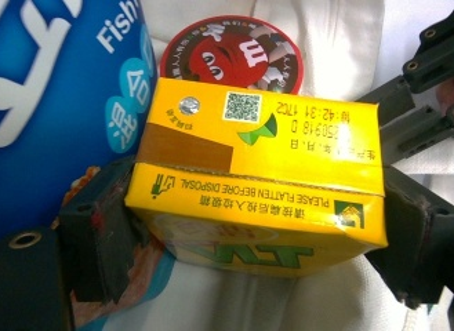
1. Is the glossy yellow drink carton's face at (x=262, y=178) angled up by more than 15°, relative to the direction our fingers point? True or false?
True
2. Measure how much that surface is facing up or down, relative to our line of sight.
17° up
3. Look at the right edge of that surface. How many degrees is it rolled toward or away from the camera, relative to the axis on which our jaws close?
0°
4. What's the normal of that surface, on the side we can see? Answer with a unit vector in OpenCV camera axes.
x=0.02, y=-0.34, z=-0.94
